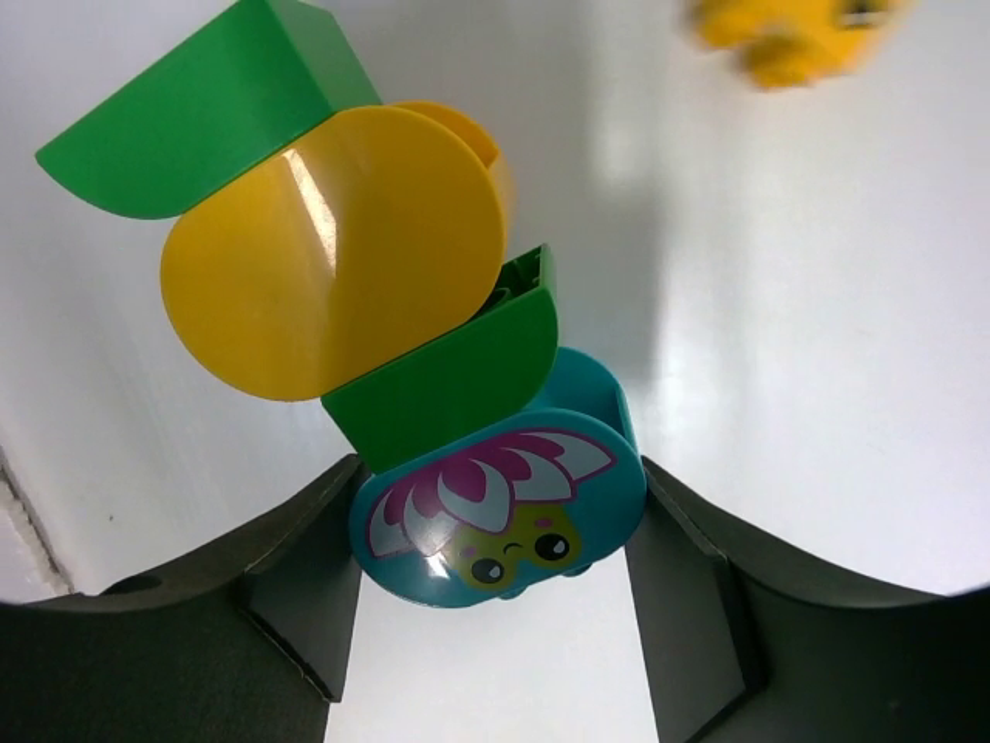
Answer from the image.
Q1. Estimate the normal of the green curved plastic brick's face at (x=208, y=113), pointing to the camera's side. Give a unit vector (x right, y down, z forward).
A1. (-0.07, 0.40, -0.92)

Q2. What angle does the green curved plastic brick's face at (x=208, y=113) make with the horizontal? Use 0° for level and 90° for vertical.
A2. 2 degrees

